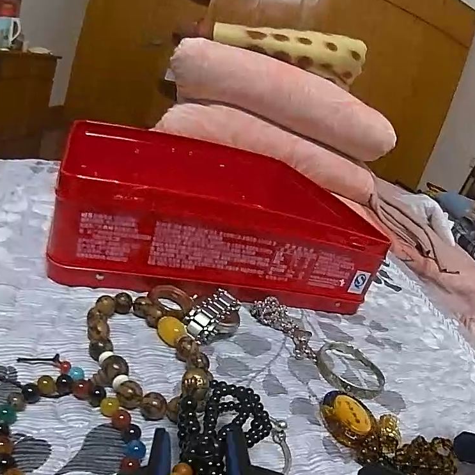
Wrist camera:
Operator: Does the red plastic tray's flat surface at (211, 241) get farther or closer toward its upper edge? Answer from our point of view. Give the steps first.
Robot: Normal (right, down, forward): x=0.32, y=0.43, z=-0.85
Result: Closer
